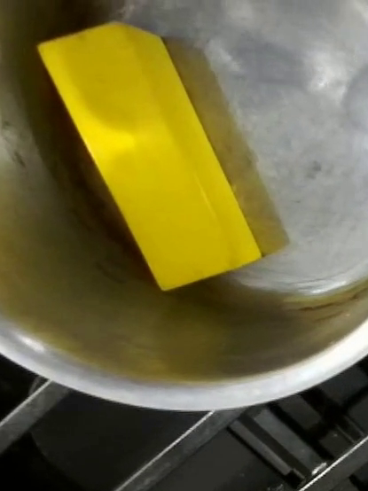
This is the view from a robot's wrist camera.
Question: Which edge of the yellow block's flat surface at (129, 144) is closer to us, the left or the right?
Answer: right

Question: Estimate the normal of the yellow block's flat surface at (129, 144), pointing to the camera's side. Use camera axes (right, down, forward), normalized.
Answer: x=-0.20, y=0.06, z=-0.98

